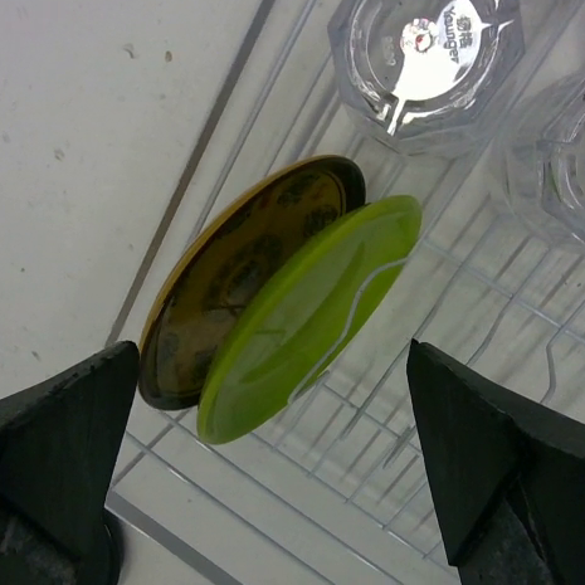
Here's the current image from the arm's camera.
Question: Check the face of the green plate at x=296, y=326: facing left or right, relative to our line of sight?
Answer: Right.

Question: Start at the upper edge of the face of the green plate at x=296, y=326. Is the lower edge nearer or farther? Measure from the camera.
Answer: Farther.

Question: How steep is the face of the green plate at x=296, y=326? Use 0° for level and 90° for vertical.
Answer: 66 degrees.

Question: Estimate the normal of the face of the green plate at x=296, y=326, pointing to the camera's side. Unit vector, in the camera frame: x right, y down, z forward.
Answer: (0.65, 0.59, -0.48)

